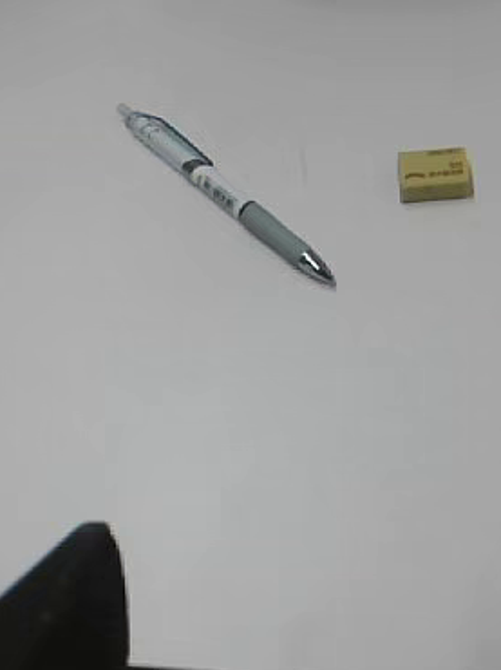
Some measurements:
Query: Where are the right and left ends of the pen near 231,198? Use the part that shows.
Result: 333,285 and 121,103
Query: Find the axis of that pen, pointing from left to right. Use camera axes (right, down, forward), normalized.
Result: [0.65, 0.60, -0.46]
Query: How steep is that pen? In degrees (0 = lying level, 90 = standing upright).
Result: 0 degrees
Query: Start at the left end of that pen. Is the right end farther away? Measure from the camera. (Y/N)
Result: N
